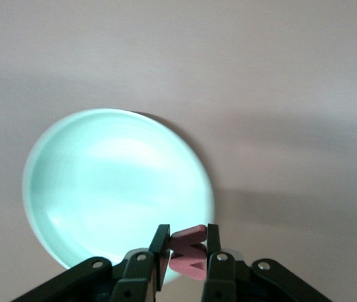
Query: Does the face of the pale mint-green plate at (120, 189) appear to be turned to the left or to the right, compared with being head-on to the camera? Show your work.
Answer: Normal (right, down, forward): [-0.18, 0.16, -0.97]
Result: Left.
